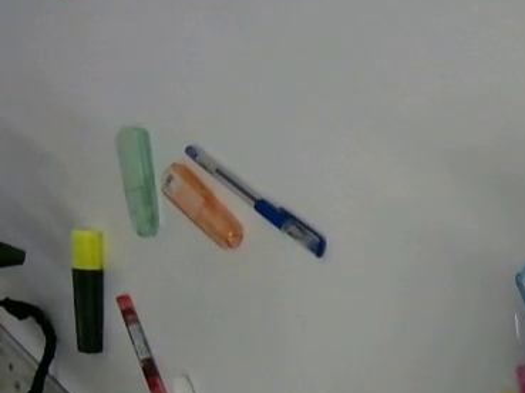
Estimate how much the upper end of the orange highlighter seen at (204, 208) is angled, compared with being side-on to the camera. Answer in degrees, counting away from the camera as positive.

38

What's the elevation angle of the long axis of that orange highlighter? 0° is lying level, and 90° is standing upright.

4 degrees

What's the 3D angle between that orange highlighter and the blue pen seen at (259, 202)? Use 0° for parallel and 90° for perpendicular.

10 degrees

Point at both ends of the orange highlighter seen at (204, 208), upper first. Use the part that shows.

(166, 169) and (239, 244)

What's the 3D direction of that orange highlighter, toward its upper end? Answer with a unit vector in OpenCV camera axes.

[-0.58, -0.57, 0.58]

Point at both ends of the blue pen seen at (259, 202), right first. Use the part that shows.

(325, 250) and (186, 148)

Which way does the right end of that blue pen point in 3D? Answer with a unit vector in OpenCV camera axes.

[0.59, 0.43, -0.69]

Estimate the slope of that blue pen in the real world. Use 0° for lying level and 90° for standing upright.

1 degree

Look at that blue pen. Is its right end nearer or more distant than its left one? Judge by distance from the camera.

nearer

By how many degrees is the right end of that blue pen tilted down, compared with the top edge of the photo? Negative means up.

36

